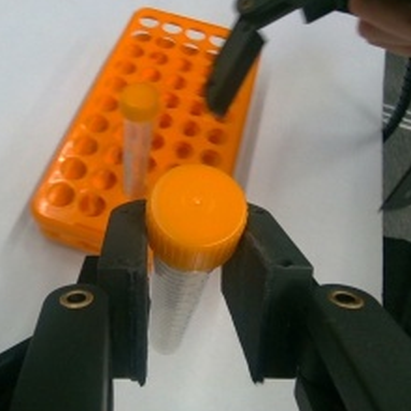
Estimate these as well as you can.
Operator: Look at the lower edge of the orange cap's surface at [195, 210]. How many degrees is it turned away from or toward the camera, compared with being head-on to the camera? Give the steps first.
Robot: Normal (right, down, forward): (0.13, -0.53, -0.84)
Result: 32 degrees toward the camera
